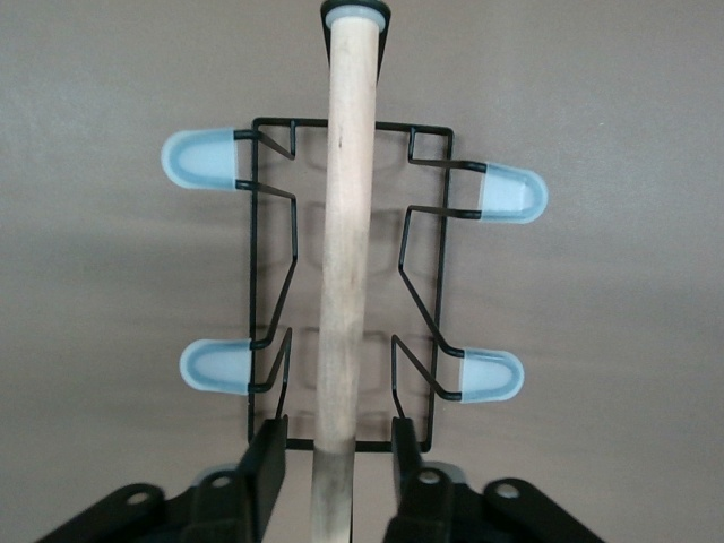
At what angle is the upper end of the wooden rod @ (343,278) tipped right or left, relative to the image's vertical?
right by 4°
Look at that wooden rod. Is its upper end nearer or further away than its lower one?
nearer
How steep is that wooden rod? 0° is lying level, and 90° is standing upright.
0°
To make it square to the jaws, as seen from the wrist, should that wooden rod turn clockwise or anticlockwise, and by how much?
turn it anticlockwise by 5°
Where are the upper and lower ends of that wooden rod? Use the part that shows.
(360,16) and (327,542)
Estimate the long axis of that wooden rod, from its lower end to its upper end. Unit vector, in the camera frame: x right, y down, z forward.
x=0.07, y=-0.99, z=-0.13
